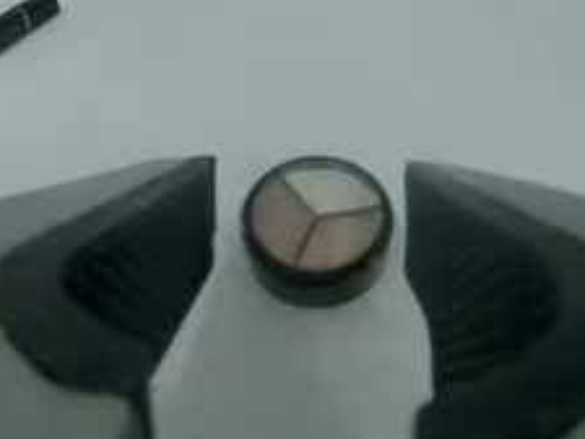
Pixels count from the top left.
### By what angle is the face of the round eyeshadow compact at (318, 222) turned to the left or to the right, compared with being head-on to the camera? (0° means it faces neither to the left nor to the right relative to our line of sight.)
Left by 2 degrees

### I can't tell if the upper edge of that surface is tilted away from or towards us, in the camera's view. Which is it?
Away

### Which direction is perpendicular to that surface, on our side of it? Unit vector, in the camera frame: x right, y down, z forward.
[-0.07, -0.55, -0.83]

